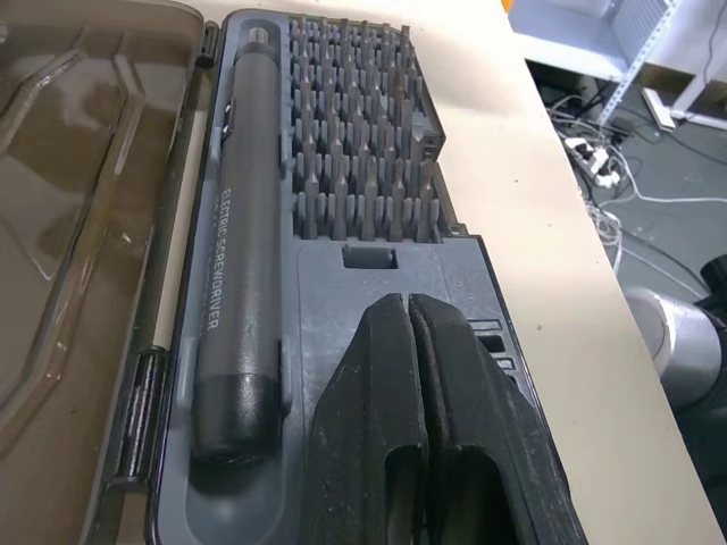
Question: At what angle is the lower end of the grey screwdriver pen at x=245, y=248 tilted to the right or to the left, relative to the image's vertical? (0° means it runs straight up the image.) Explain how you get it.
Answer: Ends: lower x=230, y=461; upper x=263, y=28
Result: Left by 4°.

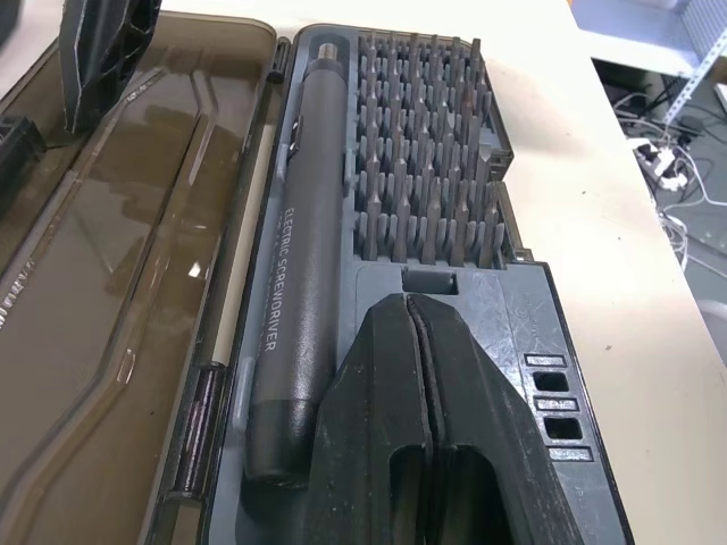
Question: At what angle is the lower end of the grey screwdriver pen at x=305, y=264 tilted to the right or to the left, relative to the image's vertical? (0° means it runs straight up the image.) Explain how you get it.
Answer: Ends: lower x=280, y=484; upper x=330, y=43
Result: Left by 6°.

